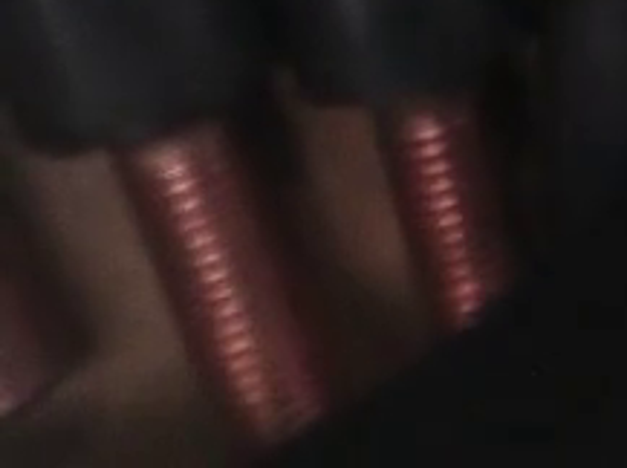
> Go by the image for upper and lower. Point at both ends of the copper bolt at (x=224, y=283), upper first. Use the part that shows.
(x=168, y=131) and (x=283, y=439)
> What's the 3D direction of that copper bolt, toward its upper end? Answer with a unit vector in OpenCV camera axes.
x=-0.35, y=-0.87, z=-0.35
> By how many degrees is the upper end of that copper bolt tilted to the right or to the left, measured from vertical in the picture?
Left by 20°.
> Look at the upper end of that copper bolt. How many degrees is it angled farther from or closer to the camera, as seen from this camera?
Closer by 21°.
